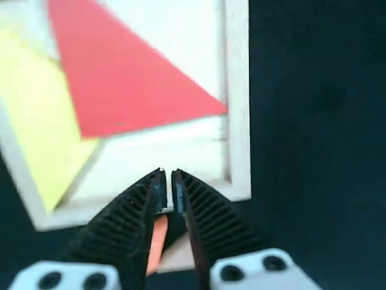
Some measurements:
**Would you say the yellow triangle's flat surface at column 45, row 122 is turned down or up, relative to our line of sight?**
Down.

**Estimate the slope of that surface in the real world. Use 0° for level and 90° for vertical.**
0 degrees.

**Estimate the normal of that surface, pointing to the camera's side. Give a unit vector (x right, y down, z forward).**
x=0.13, y=0.43, z=-0.89

